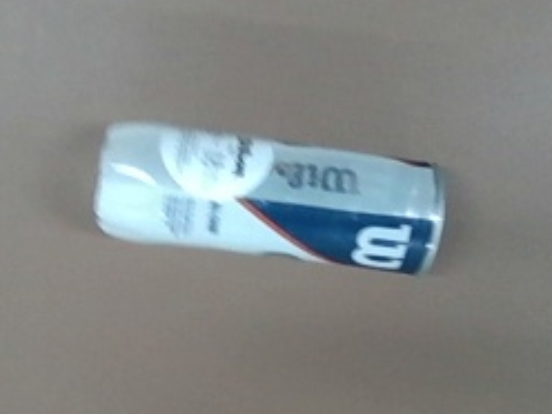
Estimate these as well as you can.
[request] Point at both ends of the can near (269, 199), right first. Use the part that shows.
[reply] (443, 224) and (98, 175)
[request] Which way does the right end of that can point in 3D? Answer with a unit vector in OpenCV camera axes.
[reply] [0.99, 0.14, 0.08]
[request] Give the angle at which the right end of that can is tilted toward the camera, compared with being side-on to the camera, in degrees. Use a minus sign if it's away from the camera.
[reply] -4
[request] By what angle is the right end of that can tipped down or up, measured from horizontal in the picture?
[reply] 8° down
